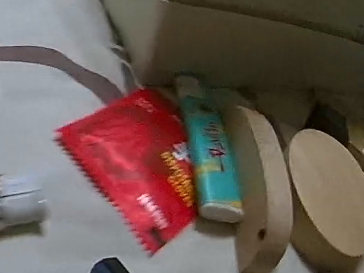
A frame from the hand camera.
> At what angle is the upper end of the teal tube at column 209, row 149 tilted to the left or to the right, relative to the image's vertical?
left by 13°
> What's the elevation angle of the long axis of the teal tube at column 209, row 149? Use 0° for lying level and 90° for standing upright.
1°
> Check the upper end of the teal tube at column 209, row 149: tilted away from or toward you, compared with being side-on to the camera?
away
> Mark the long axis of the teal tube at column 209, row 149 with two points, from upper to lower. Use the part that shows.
column 188, row 74 and column 223, row 226
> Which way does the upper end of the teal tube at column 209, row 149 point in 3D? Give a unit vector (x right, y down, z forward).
x=-0.15, y=-0.73, z=0.67
